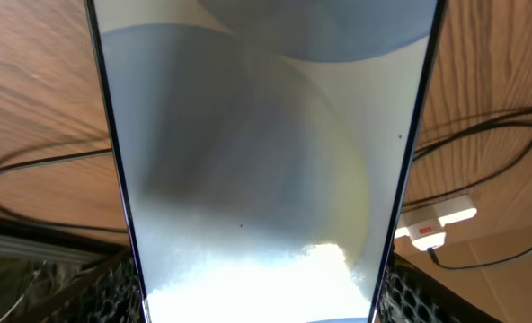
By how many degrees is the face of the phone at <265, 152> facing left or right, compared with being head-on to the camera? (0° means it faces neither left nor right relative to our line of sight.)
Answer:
1 degree right
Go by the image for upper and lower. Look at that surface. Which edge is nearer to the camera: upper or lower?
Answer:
the upper edge
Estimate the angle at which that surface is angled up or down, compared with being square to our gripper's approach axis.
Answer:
4 degrees up
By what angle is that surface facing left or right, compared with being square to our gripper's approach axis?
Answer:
1 degree right
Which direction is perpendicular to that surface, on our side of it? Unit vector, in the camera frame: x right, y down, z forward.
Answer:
(0.02, 0.37, -0.93)
